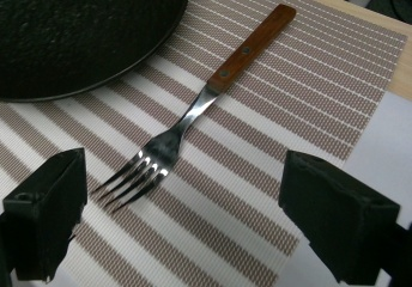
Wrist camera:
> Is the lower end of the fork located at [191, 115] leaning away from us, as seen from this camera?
no
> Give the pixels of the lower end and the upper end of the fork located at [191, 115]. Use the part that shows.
[109, 211] and [287, 4]
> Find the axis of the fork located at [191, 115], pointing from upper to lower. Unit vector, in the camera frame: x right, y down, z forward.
(-0.60, 0.75, -0.28)
